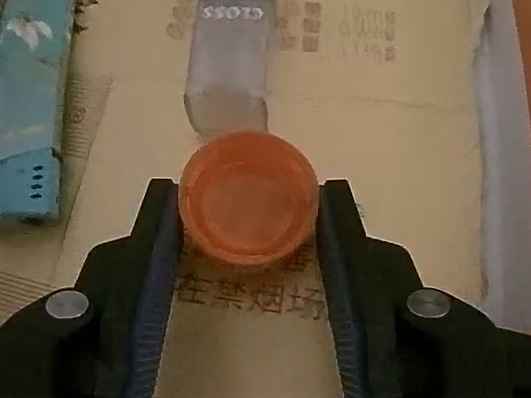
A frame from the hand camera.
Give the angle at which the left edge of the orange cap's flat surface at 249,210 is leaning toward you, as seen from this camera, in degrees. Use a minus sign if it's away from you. -11
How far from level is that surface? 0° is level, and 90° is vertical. 20°
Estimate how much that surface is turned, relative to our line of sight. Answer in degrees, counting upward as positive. 3
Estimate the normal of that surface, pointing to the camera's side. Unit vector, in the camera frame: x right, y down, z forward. x=-0.17, y=-0.07, z=-0.98
